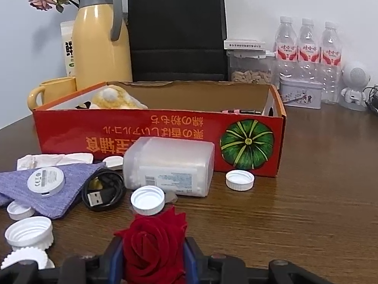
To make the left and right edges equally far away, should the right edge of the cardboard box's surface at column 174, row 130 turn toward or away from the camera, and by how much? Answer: Turn it away from the camera by 16 deg
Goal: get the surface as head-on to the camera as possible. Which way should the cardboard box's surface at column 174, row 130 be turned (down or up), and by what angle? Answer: Turn it up by 21 deg
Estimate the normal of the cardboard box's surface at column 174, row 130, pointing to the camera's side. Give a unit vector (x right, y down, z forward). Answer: x=-0.22, y=0.38, z=-0.90
